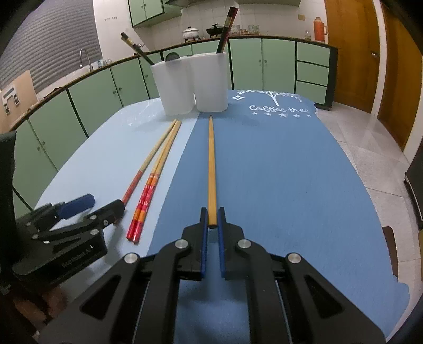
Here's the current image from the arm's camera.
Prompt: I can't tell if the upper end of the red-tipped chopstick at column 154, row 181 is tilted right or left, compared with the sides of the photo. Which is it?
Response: Right

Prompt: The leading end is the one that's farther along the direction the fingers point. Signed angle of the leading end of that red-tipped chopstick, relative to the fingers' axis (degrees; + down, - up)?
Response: -29

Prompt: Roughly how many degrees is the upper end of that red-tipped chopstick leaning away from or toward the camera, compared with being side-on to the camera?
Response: Away from the camera by 47 degrees

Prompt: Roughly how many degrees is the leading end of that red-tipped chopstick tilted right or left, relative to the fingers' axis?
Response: Right by 2 degrees

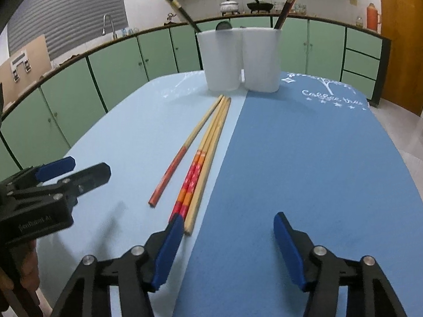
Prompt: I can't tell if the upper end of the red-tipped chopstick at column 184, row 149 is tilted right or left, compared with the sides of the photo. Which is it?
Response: Right

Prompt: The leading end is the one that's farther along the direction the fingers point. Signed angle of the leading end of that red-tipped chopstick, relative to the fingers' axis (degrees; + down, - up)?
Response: -33

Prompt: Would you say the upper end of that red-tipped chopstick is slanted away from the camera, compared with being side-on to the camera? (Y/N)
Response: Y

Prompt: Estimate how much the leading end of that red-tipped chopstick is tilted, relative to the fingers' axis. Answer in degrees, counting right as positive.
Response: 17

